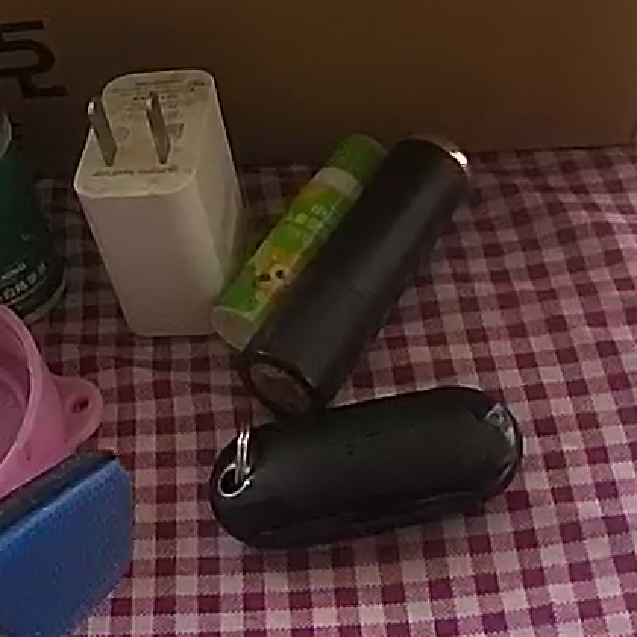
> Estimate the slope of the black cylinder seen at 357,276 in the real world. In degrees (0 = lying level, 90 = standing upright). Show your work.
Ends: upper 448,144; lower 267,407
Axis, lower to upper (right, down, forward): x=0.49, y=-0.71, z=0.50
Up: x=-0.14, y=-0.64, z=-0.75
Result: 1 deg
